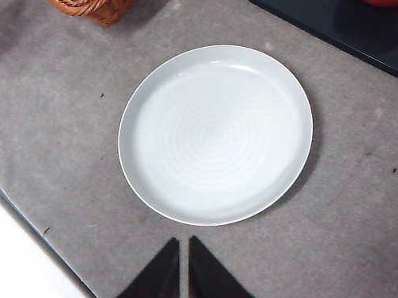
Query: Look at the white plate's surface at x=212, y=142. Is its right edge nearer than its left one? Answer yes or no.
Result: Yes.
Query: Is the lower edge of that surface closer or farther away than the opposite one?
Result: Closer.
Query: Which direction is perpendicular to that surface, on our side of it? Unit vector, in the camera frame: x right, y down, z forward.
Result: [-0.21, -0.34, -0.91]
